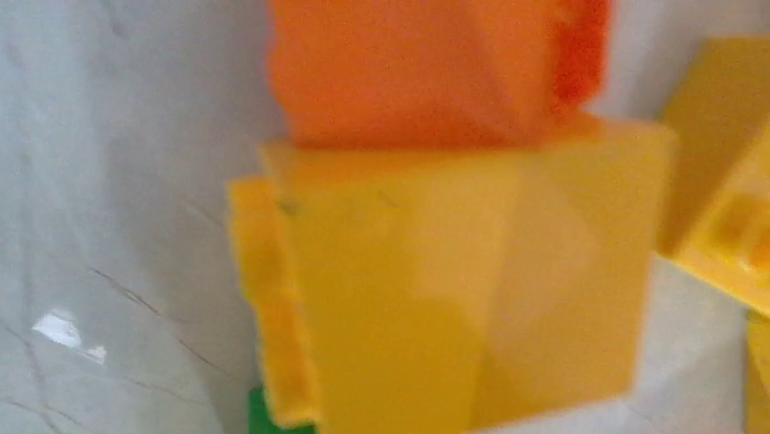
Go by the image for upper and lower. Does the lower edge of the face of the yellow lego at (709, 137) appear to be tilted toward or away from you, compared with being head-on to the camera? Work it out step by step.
Normal (right, down, forward): [-0.83, -0.39, -0.39]
Result: toward me
